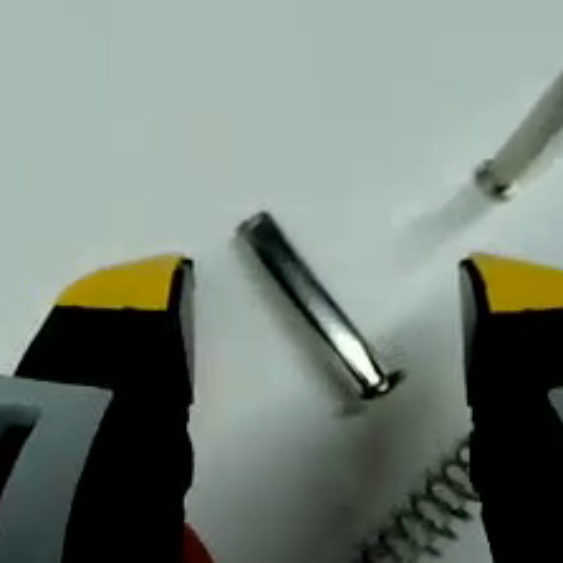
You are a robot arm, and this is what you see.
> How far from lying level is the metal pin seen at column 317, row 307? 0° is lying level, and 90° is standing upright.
2 degrees
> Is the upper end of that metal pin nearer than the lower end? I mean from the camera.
no
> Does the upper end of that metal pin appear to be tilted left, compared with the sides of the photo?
yes
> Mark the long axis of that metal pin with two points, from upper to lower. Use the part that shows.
column 250, row 218 and column 387, row 392
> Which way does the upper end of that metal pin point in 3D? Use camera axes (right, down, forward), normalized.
[-0.56, -0.80, 0.21]
